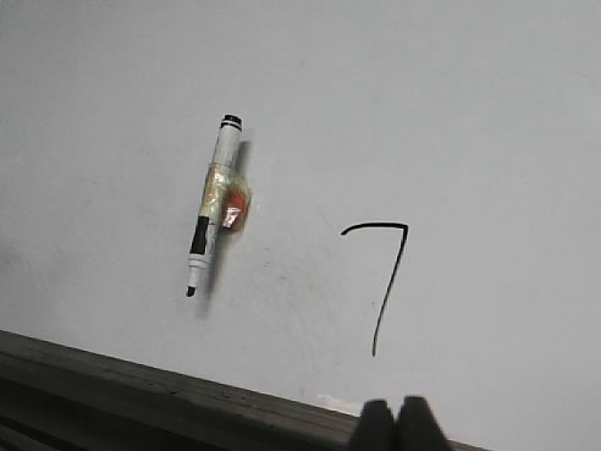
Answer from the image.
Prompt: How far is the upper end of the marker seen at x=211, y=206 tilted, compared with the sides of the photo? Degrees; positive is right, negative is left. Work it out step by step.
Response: Ends: upper x=232, y=115; lower x=190, y=297
Result: 13

